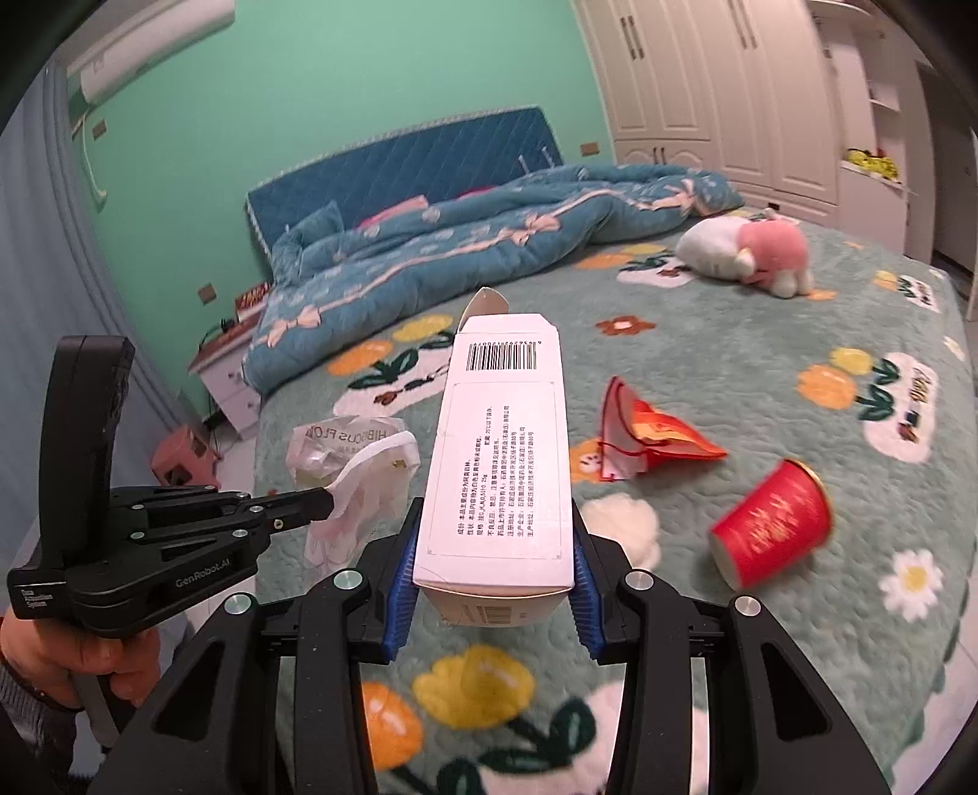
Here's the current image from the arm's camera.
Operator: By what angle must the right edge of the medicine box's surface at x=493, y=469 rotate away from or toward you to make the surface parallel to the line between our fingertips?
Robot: Turn it 6° away from me
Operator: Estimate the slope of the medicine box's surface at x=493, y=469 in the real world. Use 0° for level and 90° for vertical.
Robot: 16°
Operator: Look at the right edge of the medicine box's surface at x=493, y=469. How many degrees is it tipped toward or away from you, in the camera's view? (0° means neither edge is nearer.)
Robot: 5° toward me
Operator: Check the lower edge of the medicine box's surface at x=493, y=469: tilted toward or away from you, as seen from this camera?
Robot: Toward me
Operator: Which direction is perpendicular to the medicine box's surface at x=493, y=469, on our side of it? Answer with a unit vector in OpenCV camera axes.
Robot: (-0.09, -0.67, -0.74)
